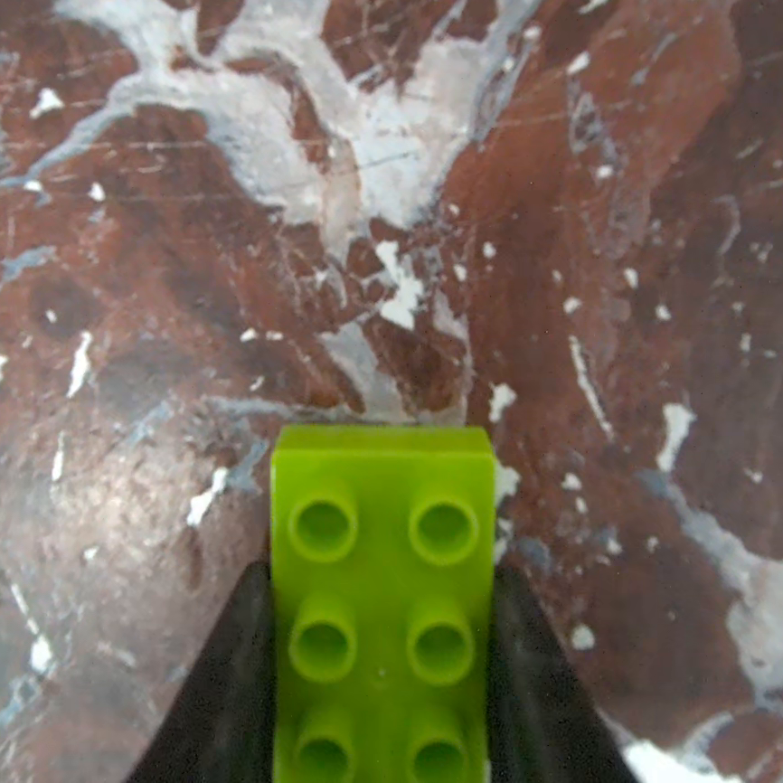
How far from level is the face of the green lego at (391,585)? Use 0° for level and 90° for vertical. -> 6 degrees
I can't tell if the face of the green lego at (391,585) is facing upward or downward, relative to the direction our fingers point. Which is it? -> up
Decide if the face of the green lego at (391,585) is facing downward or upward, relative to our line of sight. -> down
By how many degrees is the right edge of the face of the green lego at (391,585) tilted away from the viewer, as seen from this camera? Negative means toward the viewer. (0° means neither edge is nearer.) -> 0
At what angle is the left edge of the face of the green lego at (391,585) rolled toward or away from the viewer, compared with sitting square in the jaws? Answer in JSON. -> {"direction": "away", "degrees": 2}
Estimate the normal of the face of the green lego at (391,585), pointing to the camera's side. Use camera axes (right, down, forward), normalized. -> x=0.00, y=0.23, z=-0.97
